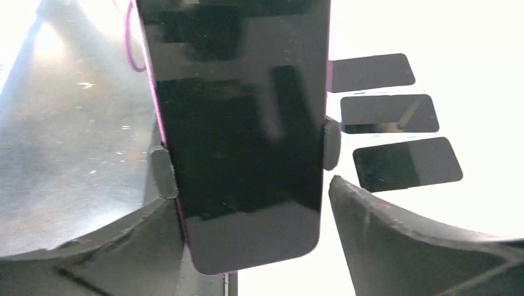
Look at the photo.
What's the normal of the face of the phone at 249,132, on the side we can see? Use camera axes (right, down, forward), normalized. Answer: (0.19, 0.36, -0.91)
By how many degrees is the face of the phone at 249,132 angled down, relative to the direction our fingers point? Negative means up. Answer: -29
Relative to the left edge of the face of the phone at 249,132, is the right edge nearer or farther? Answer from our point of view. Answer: Farther
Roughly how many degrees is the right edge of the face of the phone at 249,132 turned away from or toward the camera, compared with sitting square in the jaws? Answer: Away from the camera by 11 degrees
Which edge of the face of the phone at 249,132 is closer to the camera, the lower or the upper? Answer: The upper edge
